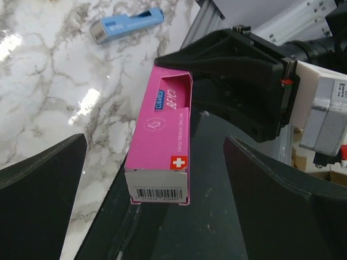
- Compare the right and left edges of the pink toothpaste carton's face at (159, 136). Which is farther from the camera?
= left
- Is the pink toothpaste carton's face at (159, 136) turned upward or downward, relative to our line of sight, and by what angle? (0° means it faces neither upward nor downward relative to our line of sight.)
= 51° up
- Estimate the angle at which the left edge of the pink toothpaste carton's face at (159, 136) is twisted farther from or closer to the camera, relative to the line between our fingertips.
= 6° farther
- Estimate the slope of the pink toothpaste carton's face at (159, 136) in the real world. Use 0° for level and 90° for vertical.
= 61°
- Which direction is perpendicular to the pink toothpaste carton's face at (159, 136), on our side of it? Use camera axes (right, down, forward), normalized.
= x=-0.09, y=-0.79, z=-0.61
